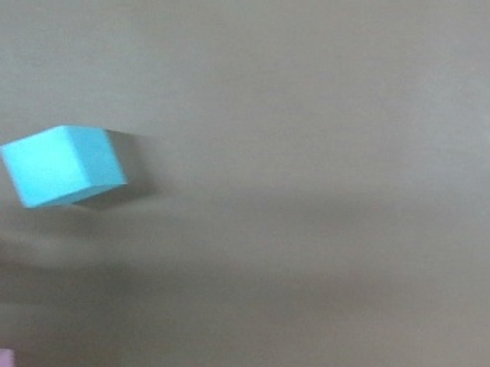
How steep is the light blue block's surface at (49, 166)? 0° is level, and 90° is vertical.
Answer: 3°.
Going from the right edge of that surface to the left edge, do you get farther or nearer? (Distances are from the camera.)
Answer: Farther.
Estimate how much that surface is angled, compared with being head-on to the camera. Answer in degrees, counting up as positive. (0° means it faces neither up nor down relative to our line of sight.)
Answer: -5
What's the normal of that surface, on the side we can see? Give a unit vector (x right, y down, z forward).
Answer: (-0.32, 0.10, -0.94)
